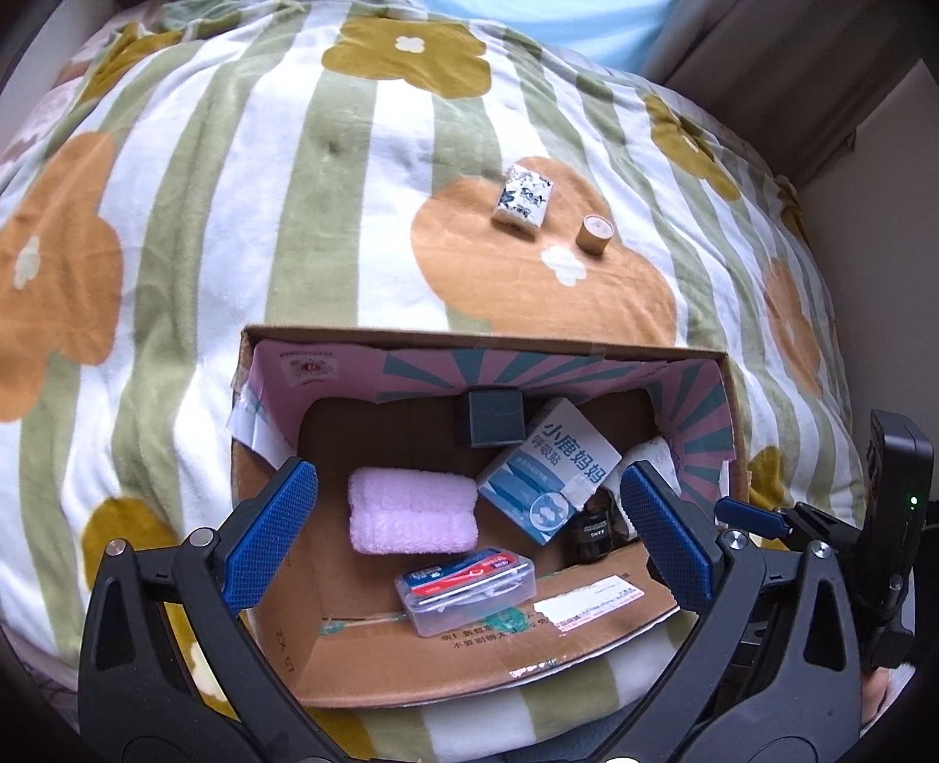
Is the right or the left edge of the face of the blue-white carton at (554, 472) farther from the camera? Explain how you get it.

Normal (right, down, forward): [0.12, -0.05, -0.99]
Result: Right

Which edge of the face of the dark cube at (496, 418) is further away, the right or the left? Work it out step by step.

Normal (right, down, forward): [0.28, -0.10, -0.95]
Result: Right

